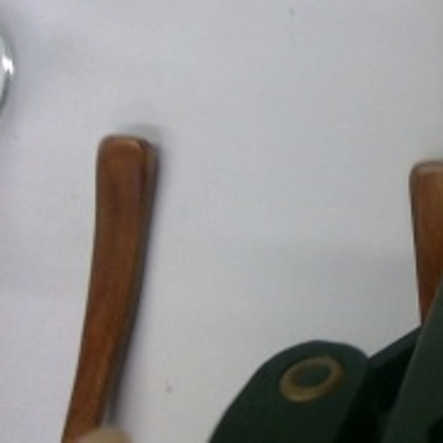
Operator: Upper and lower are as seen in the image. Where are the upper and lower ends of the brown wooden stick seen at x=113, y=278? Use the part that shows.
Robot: x=132, y=137 and x=92, y=436
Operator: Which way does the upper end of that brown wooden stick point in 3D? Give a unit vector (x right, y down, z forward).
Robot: [0.07, -0.99, -0.09]
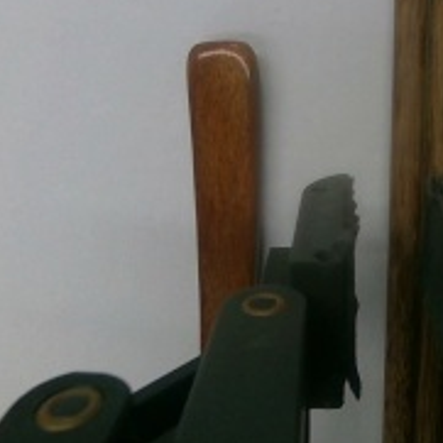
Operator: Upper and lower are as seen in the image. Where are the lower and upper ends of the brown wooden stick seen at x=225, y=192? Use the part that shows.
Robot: x=225, y=344 and x=225, y=42
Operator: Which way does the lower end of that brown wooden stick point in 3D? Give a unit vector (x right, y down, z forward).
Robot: [0.01, 1.00, 0.09]
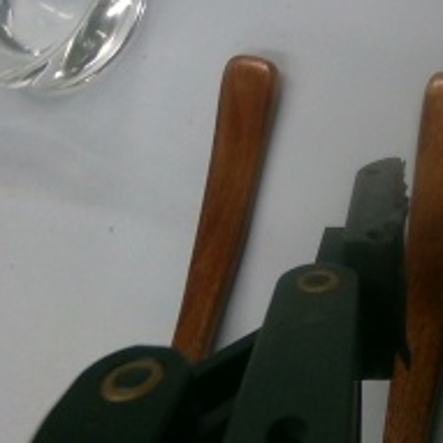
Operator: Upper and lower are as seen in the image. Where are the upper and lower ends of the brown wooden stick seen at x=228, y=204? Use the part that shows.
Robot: x=262, y=59 and x=191, y=360
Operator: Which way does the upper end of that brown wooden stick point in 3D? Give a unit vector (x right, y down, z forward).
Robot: [0.20, -0.97, -0.12]
